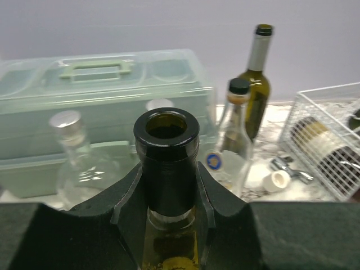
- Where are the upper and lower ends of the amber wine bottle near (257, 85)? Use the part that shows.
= (261, 24) and (253, 141)
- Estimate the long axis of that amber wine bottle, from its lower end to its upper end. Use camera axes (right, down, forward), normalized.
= (-0.13, -0.84, -0.53)
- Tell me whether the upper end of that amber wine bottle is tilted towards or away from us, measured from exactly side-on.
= Towards us
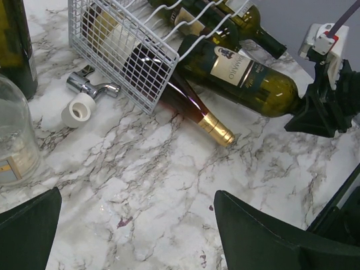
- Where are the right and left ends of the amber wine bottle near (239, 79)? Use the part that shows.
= (299, 107) and (182, 54)
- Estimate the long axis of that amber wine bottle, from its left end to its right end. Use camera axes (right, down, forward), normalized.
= (0.89, 0.45, -0.05)
